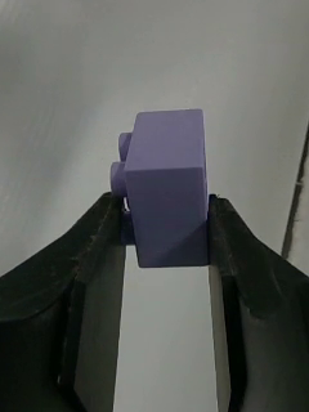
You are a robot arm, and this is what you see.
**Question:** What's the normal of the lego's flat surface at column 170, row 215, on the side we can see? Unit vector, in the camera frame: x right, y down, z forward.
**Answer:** [-0.02, 0.61, -0.79]

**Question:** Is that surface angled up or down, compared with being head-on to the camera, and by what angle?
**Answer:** 39 degrees down

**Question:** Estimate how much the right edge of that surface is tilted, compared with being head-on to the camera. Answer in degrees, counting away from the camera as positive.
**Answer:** 0

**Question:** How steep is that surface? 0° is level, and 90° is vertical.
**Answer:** 51 degrees

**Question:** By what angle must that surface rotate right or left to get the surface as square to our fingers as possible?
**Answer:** turn it 2 degrees left

